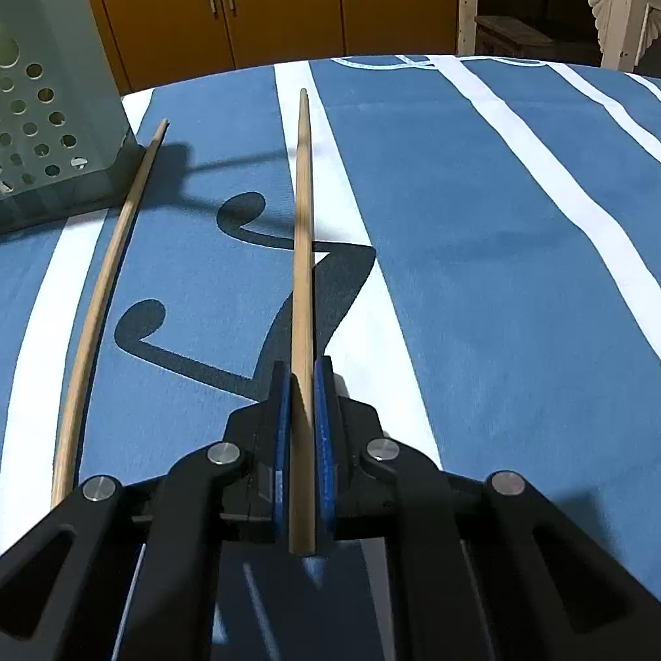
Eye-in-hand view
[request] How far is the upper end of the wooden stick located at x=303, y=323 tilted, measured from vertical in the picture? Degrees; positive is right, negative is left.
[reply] 0
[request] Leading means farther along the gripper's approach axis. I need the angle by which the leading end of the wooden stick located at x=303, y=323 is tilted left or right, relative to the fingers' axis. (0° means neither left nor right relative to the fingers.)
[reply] 0°.
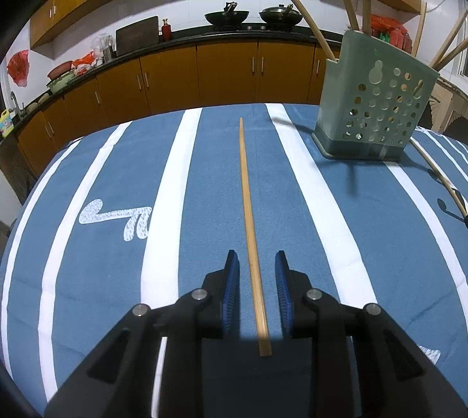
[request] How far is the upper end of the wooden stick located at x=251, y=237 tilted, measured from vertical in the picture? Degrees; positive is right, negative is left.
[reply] -6
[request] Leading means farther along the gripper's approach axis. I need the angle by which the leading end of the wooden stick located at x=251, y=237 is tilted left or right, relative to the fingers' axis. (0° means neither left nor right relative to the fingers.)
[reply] 7° left.
